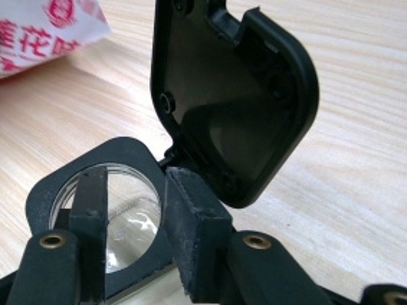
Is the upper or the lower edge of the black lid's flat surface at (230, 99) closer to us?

the upper edge

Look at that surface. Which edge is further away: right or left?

the left edge

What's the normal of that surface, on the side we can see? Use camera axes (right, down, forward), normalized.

x=-0.80, y=0.41, z=-0.44

